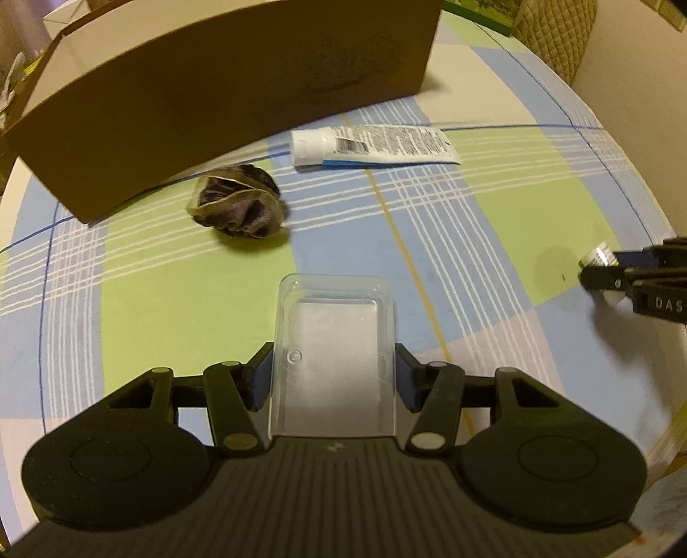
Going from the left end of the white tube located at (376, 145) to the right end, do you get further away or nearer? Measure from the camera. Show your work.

Ends: right (460, 146); left (291, 149)
Axis, left to right (right, down, forward): x=0.94, y=-0.18, z=0.30
Result: Further away.

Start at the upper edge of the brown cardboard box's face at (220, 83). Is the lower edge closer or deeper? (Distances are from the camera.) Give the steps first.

Normal (right, down, forward): x=0.48, y=0.83, z=-0.28
Result: Deeper.

